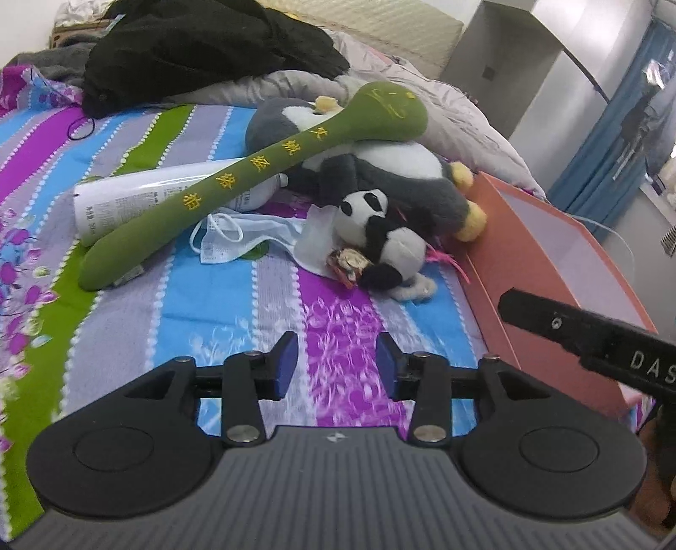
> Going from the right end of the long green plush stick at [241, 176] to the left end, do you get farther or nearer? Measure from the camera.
nearer
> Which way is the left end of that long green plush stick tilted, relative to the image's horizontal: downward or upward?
down
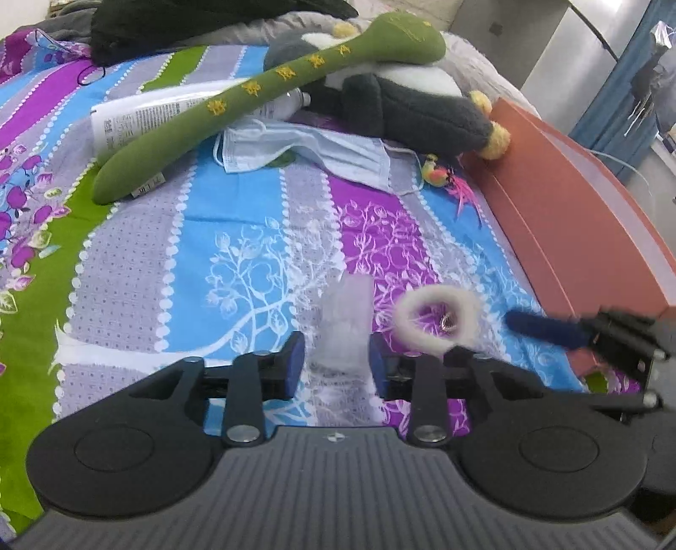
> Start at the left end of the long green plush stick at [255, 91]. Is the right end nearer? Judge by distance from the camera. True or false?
false
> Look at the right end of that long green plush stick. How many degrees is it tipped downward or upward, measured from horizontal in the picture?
27° up
